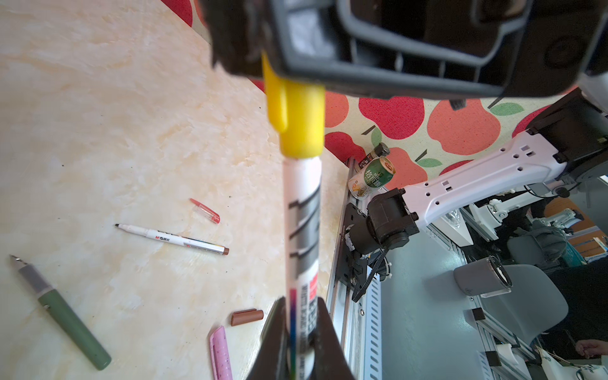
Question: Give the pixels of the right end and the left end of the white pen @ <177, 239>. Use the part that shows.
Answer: <228, 251> and <114, 225>

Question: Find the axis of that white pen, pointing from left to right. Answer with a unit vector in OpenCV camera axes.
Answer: x=0.83, y=0.33, z=0.46

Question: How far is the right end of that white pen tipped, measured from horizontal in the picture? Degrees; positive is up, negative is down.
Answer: -13

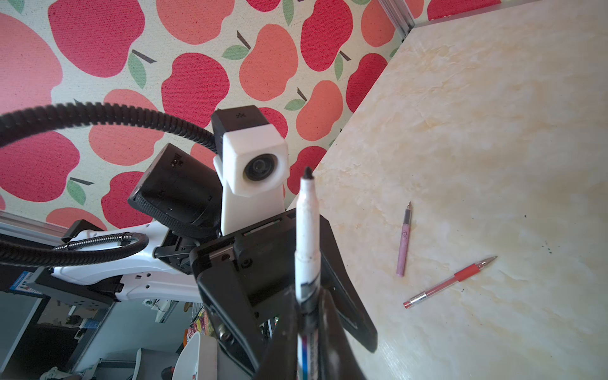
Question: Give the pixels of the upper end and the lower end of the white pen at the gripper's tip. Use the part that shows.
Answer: <305, 167> and <309, 379>

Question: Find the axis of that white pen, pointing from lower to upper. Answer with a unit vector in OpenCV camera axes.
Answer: x=-0.02, y=-0.96, z=-0.28

